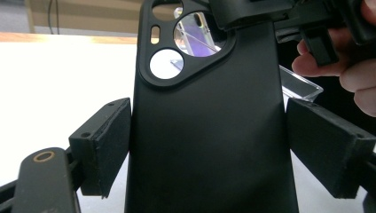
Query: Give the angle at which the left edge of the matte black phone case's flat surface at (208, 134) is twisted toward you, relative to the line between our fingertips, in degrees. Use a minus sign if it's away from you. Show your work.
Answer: Normal (right, down, forward): (0.03, -0.34, -0.94)
Line between the fingertips: (1.00, 0.00, 0.00)
Result: 1
